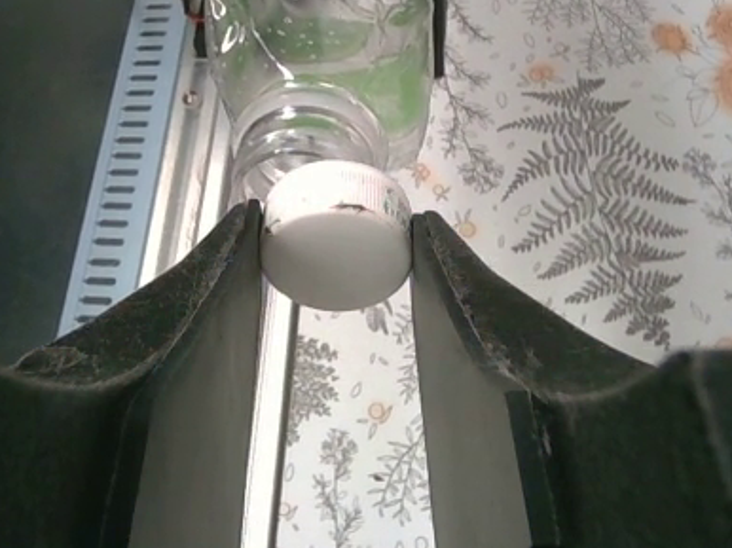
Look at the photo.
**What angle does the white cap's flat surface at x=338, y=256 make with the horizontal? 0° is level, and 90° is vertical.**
61 degrees

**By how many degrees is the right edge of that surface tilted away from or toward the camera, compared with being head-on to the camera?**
Away by 1 degree

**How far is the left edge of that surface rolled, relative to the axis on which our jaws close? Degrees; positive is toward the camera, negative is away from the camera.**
2

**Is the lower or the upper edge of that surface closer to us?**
Upper

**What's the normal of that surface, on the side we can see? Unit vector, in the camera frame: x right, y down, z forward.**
[0.05, 0.71, -0.70]

